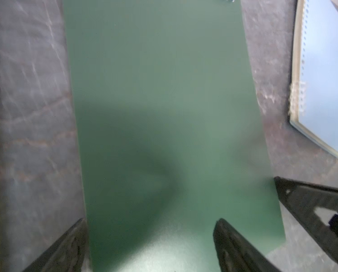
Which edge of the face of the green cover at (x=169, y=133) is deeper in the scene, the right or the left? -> Right.
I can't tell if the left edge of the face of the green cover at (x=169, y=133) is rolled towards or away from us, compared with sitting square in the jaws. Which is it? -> Towards.
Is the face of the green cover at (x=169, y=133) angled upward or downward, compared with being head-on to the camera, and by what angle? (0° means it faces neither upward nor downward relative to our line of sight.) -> Up by 10 degrees.
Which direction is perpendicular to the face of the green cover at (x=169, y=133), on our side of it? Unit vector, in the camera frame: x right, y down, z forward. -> x=0.47, y=-0.14, z=-0.87
